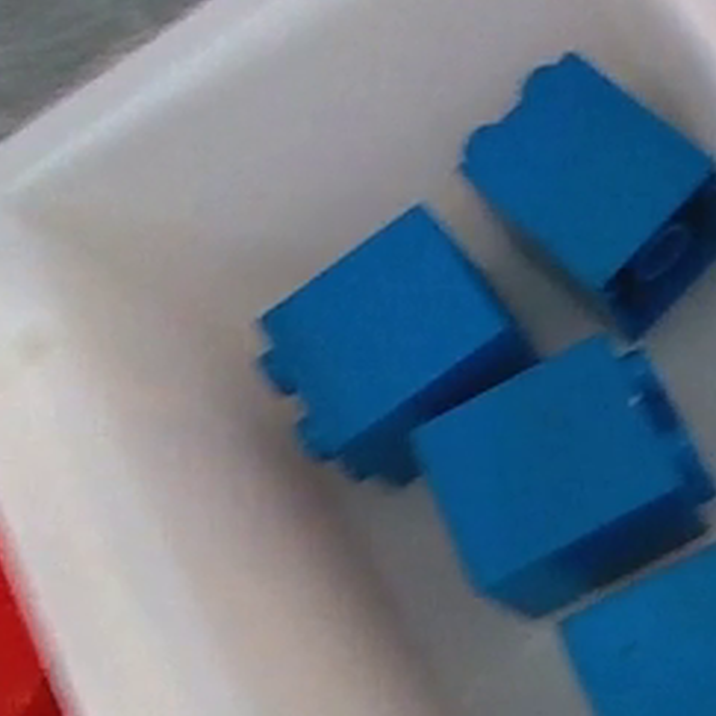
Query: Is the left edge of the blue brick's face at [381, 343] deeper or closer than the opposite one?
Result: Deeper.
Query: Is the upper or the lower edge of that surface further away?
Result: The upper edge.
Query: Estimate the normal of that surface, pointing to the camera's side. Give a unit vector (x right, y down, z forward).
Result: (-0.41, -0.27, -0.87)
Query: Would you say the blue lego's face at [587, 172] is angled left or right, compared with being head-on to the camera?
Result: Left.
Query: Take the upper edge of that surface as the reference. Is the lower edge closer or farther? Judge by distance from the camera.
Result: Closer.
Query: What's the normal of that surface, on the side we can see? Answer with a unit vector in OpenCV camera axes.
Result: (-0.41, -0.26, -0.87)
